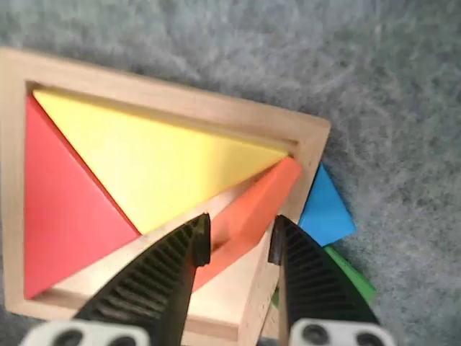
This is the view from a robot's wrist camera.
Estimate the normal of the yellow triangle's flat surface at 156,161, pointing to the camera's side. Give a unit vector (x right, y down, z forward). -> [-0.03, 0.36, -0.93]
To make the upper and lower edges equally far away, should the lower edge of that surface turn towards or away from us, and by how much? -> turn it towards us by 20°
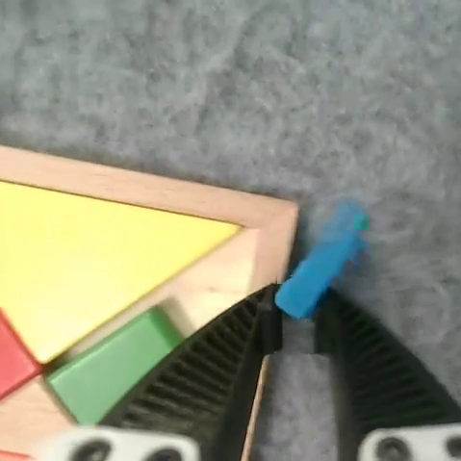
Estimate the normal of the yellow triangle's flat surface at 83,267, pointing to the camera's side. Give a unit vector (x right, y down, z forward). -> [-0.14, 0.05, -0.99]
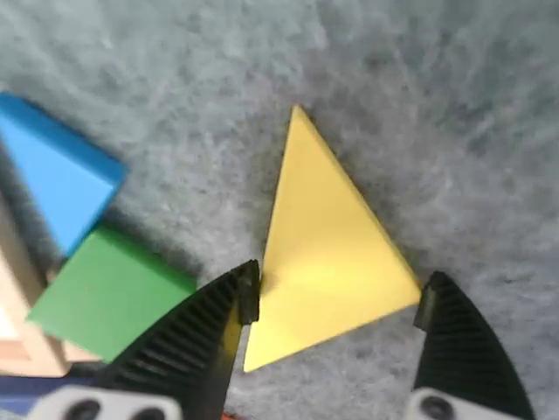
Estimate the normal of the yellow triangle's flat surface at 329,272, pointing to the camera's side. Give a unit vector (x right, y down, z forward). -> [-0.04, 0.52, -0.85]
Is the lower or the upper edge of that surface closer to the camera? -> upper
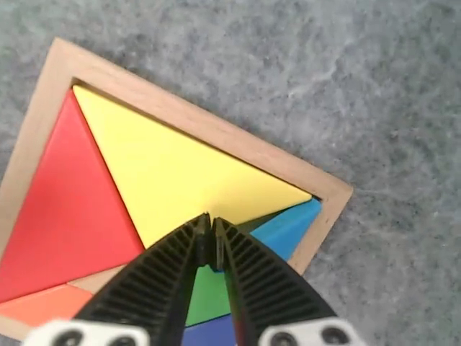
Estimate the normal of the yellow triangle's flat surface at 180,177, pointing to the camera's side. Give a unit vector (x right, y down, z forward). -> [0.06, 0.28, -0.96]
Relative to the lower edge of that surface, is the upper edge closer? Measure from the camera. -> yep
